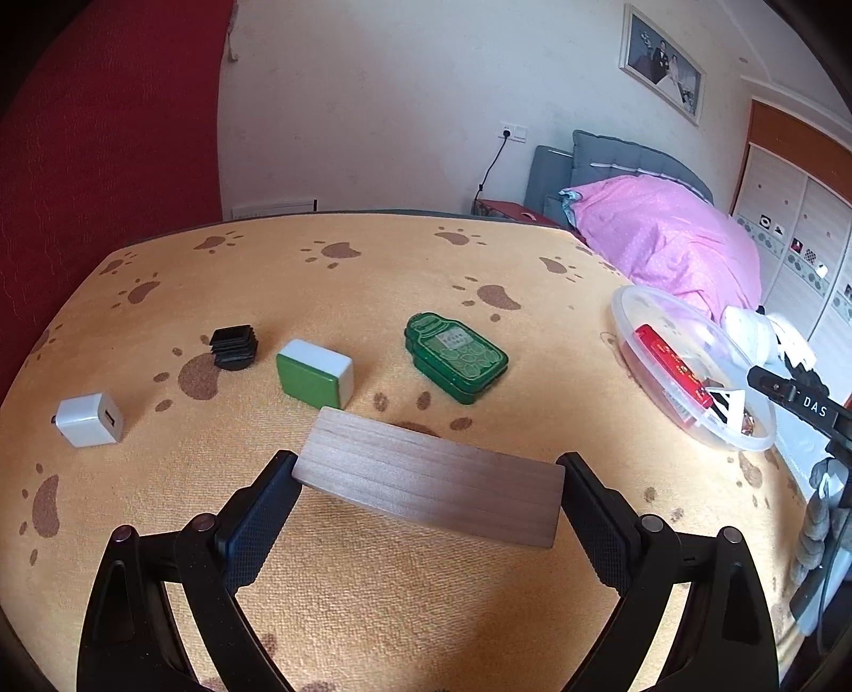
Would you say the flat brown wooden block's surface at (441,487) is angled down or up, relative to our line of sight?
Up.
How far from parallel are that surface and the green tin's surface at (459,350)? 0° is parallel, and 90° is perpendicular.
13°.
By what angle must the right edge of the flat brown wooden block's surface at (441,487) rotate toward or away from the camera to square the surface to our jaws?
Turn it 1° away from the camera.
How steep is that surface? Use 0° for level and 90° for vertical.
15°.
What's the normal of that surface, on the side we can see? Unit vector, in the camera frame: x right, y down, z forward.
(0.00, -0.62, -0.79)
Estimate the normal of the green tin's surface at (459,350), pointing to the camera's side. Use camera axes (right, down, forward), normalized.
(0.15, -0.73, -0.66)
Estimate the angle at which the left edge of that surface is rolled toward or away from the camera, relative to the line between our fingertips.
8° toward.
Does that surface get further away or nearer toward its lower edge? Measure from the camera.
Nearer.
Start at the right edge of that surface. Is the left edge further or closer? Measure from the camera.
Closer.
